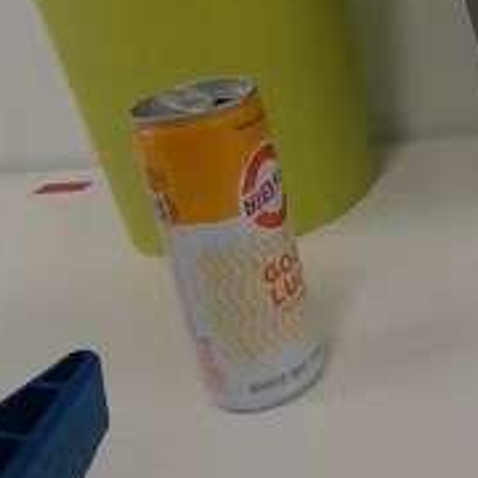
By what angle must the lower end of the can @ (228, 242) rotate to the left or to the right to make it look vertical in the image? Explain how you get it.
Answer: Ends: lower (268, 406); upper (189, 83)
Result: turn it left by 14°
